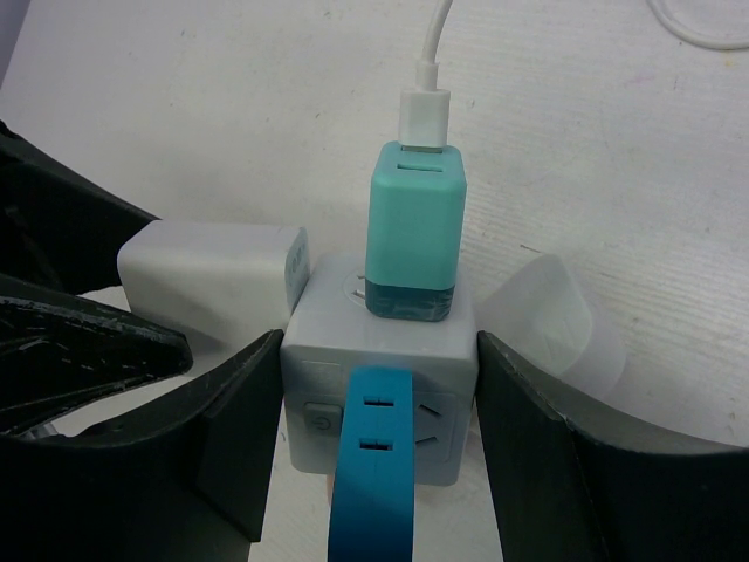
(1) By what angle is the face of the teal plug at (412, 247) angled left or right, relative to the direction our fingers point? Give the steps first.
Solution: Normal (right, down, forward): (-0.11, 0.48, -0.87)
Fingers: (0.01, -0.76, 0.65)
Result: 6 deg left
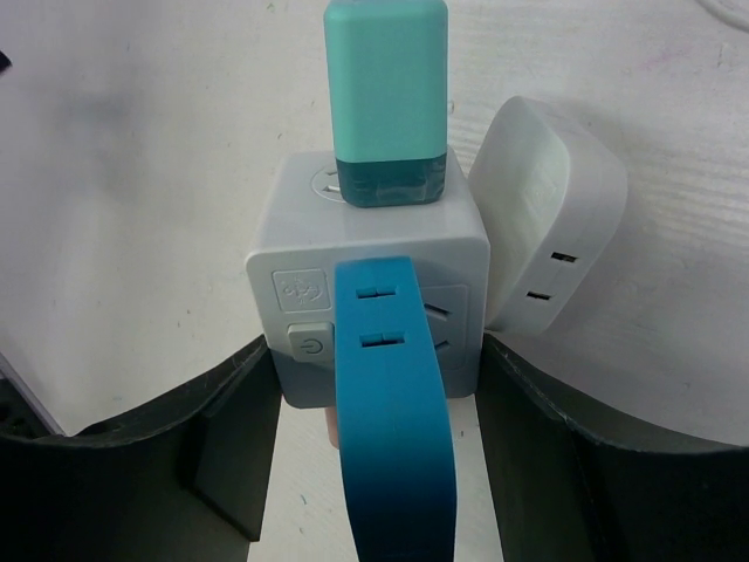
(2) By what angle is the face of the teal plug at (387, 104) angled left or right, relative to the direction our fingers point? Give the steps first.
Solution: Normal (right, down, forward): (0.00, 0.54, -0.84)
Fingers: (0.01, -0.76, 0.65)
Result: 1 deg right
